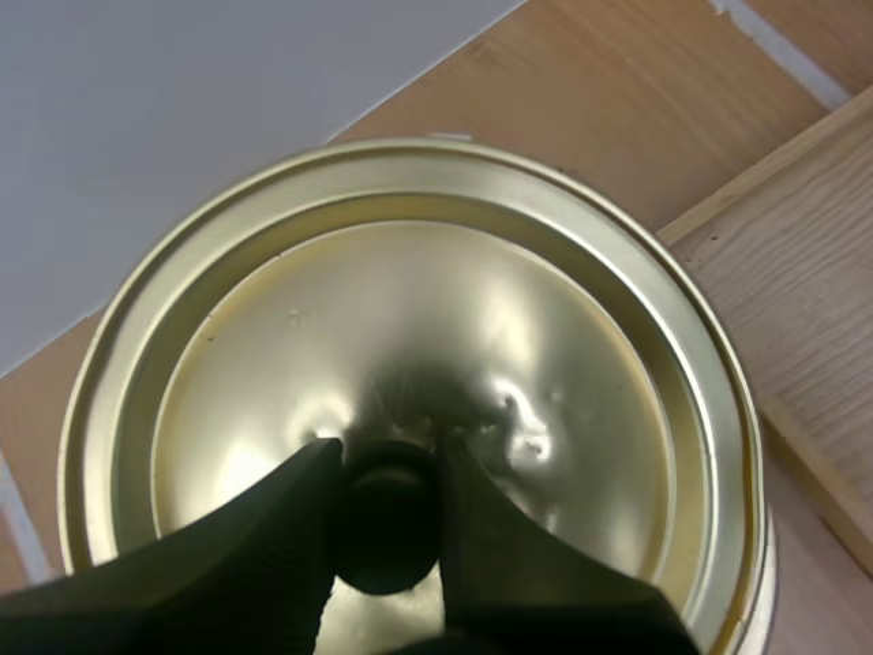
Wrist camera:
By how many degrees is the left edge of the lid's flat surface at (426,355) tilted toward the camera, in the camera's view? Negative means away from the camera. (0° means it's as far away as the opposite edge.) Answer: -6
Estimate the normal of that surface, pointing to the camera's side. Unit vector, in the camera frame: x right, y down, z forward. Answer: (-0.08, -0.02, -1.00)
